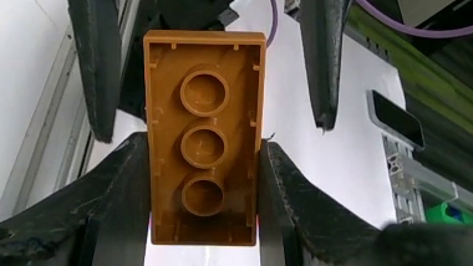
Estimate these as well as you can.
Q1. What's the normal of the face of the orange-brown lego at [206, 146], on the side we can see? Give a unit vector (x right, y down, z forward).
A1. [0.05, 0.35, -0.93]

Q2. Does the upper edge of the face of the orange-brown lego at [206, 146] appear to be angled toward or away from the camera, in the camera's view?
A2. Toward.

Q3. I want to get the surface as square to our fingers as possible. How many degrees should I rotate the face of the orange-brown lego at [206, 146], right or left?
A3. Turn it left by 2 degrees.

